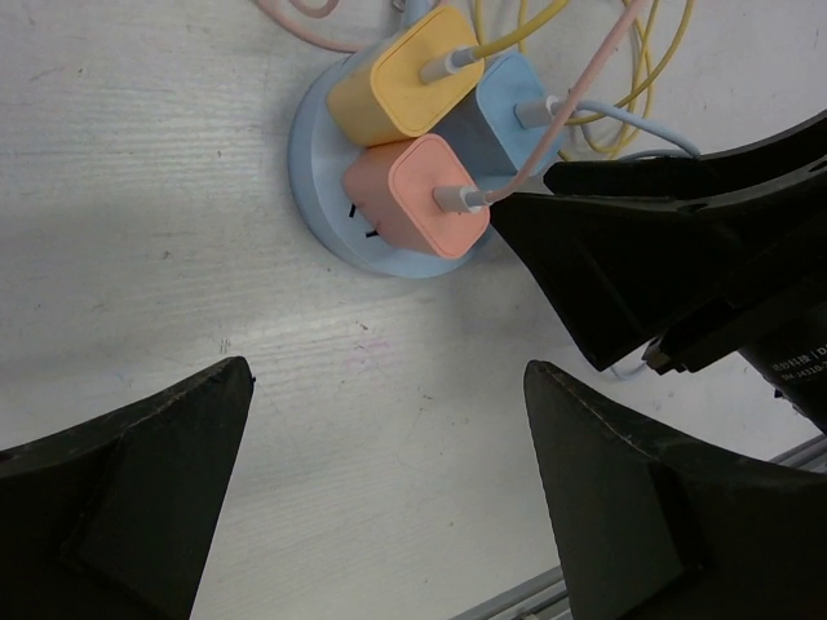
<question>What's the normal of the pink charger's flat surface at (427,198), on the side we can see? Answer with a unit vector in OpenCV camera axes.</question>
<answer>x=0.48, y=0.20, z=-0.86</answer>
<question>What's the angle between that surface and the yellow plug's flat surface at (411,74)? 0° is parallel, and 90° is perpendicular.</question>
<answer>2°.</answer>
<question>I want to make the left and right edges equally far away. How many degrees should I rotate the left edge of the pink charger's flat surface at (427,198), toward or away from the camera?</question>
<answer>Turn it 30° away from the camera.</answer>
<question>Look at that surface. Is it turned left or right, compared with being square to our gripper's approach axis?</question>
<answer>Right.</answer>
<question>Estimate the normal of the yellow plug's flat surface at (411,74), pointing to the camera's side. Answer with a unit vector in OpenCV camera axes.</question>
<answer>x=0.47, y=0.18, z=-0.87</answer>
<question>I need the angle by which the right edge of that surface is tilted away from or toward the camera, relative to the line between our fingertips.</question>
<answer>27° away.</answer>
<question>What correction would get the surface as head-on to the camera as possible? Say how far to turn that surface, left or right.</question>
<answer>Turn it 28° left.</answer>
